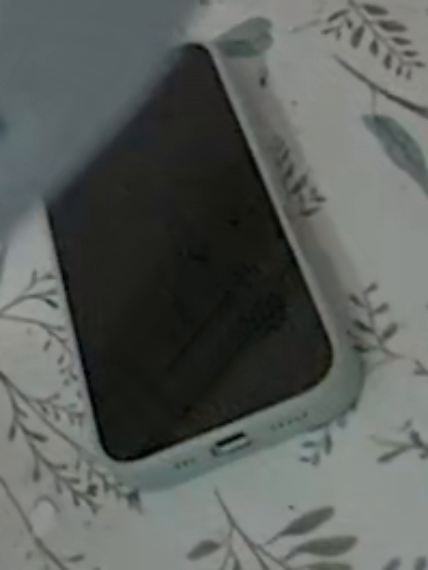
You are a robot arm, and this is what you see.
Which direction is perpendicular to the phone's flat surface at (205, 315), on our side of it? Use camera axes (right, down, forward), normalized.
[-0.47, -0.58, -0.66]
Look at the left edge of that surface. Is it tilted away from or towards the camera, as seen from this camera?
Away.
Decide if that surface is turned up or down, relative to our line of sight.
Up.
